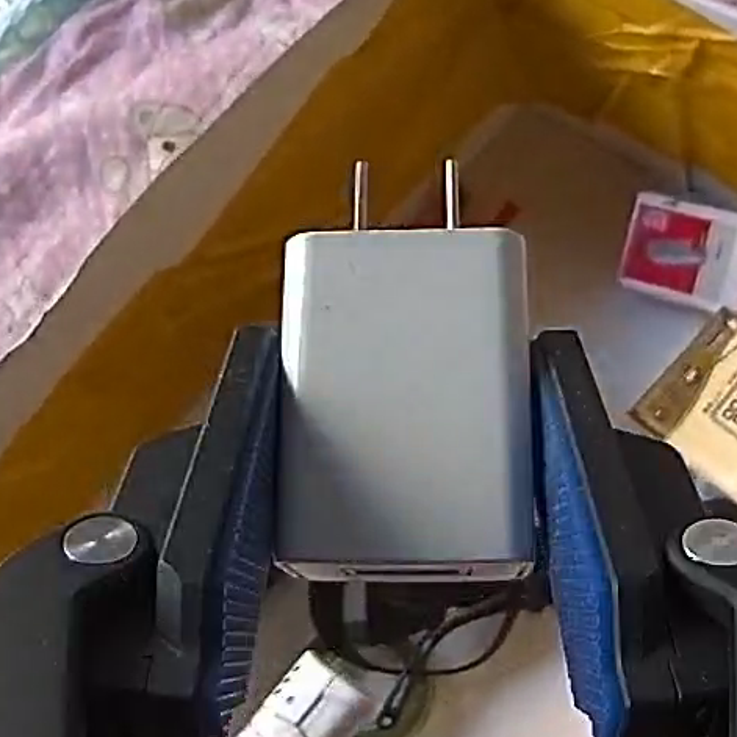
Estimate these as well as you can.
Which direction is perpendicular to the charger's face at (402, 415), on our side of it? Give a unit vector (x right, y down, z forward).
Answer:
x=-0.09, y=-0.30, z=-0.95
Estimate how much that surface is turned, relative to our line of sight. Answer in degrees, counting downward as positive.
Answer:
-15
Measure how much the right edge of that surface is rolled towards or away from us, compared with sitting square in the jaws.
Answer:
Towards by 4°
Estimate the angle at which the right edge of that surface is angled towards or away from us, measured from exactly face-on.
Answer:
Towards by 3°
